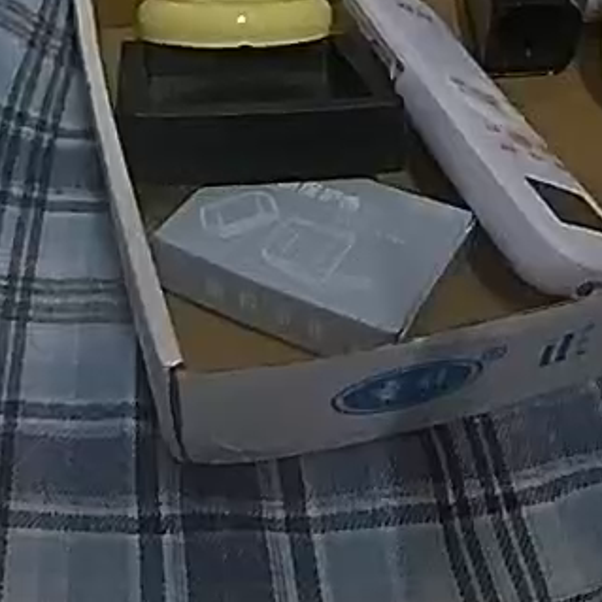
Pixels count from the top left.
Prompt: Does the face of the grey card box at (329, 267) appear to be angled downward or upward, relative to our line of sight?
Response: upward

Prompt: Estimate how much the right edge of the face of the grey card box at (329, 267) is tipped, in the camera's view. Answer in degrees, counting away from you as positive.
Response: 6

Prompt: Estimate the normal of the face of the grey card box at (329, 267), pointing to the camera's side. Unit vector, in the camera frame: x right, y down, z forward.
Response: x=0.06, y=-0.64, z=-0.76

